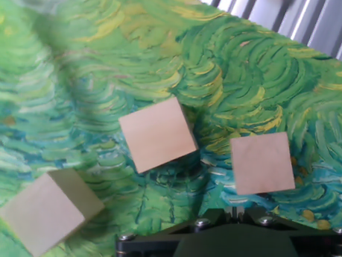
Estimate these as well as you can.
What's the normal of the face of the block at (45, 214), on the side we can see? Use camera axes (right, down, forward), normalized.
(-0.13, -0.06, -0.99)
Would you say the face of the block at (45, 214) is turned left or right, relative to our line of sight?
left
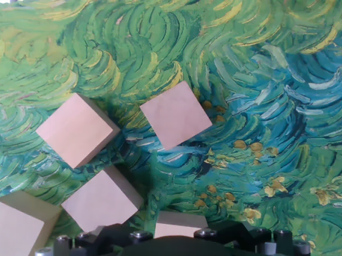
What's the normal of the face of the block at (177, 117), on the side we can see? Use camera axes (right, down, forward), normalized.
(-0.01, -0.01, -1.00)
